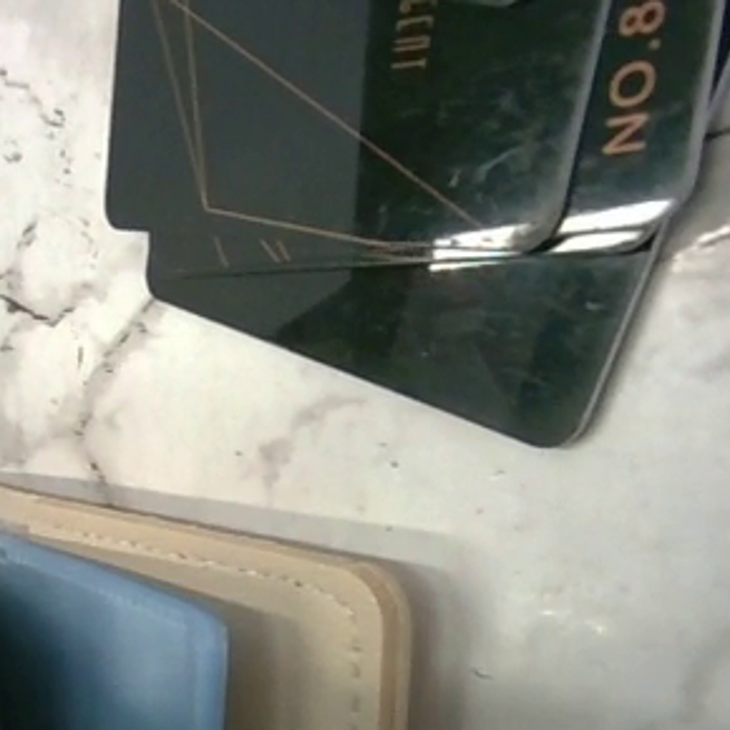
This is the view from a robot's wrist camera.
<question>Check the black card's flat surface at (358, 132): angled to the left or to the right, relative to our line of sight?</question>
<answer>left</answer>
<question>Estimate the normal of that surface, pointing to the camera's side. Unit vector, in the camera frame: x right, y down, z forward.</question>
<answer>x=-0.65, y=0.08, z=-0.76</answer>
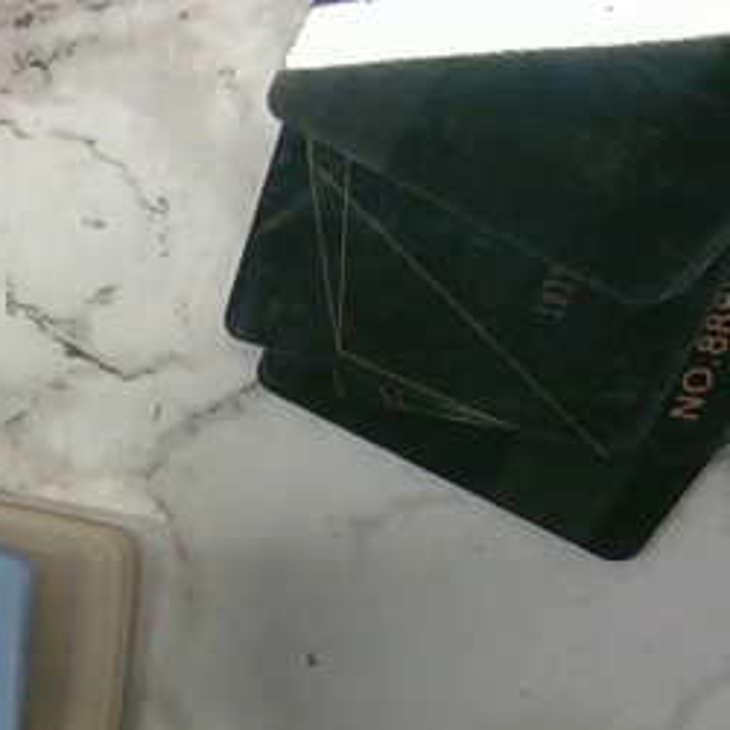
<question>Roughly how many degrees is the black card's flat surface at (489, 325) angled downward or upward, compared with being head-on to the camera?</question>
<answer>down by 11 deg</answer>
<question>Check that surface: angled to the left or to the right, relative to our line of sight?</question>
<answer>left</answer>
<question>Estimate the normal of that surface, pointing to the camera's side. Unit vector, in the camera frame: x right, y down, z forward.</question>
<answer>x=-0.40, y=0.20, z=-0.90</answer>
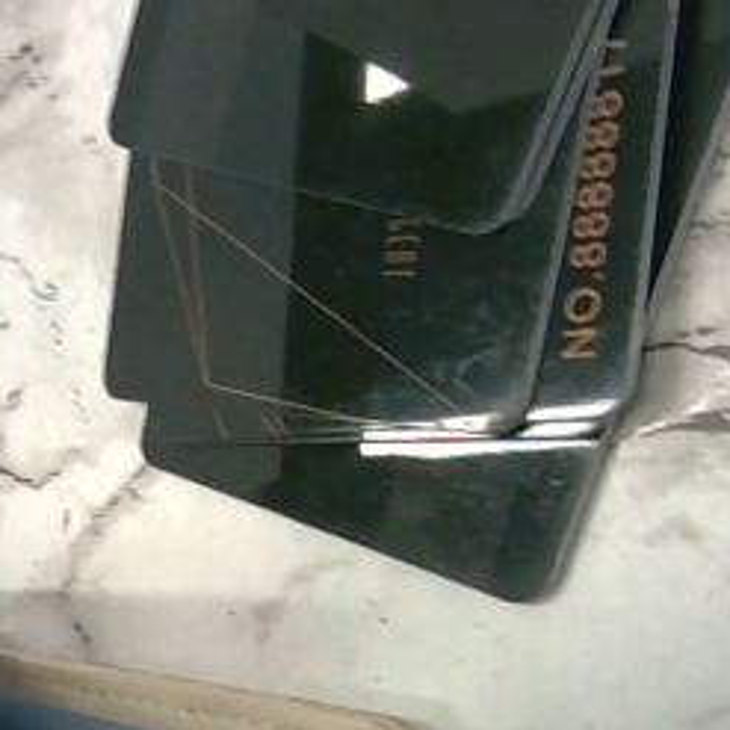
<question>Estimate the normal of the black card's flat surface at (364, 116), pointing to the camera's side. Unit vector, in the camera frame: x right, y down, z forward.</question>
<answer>x=-0.59, y=-0.09, z=-0.80</answer>
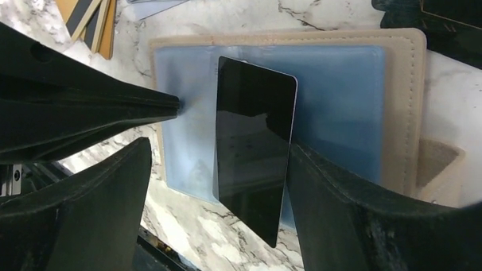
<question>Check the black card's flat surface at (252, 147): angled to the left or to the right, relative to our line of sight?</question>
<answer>left</answer>
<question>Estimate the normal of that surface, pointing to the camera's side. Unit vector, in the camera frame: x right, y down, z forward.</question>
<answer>x=-0.68, y=0.25, z=-0.69</answer>
